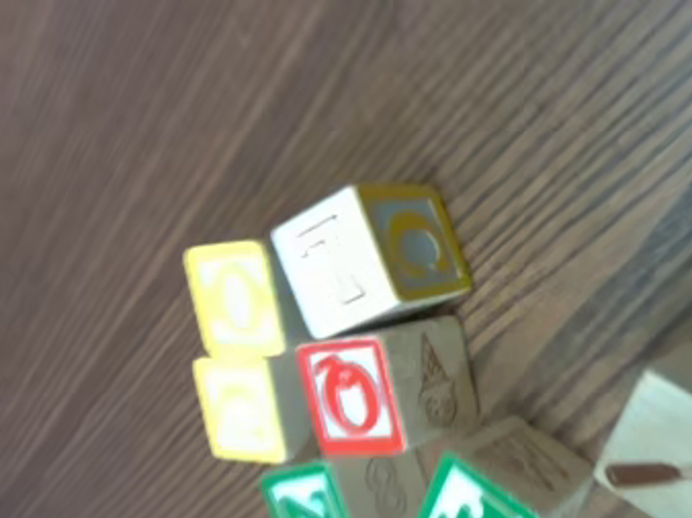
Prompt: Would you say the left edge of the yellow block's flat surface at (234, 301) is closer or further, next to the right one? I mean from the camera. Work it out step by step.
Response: Normal (right, down, forward): (-0.70, 0.11, -0.71)
Result: further

